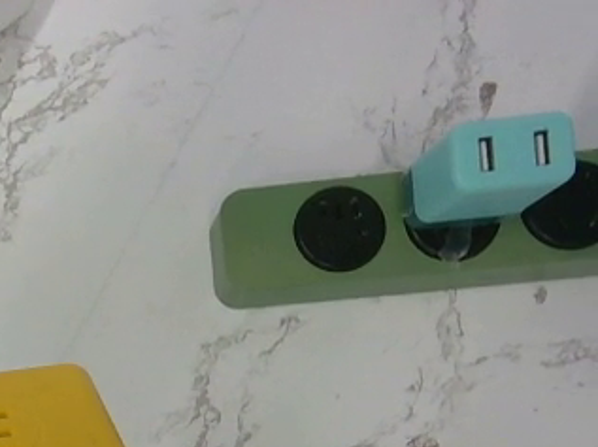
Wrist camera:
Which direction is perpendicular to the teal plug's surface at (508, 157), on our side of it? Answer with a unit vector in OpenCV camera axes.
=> x=0.22, y=-0.30, z=-0.93
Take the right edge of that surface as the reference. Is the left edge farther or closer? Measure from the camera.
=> Closer
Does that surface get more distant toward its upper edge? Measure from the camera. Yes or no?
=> Yes
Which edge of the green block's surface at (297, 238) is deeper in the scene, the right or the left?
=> The right edge
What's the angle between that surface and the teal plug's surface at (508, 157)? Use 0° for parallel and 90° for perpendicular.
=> 3 deg
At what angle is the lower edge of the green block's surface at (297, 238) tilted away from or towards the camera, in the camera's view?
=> 20 deg towards the camera
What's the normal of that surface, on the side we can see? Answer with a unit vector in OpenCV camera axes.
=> x=0.18, y=-0.35, z=-0.92
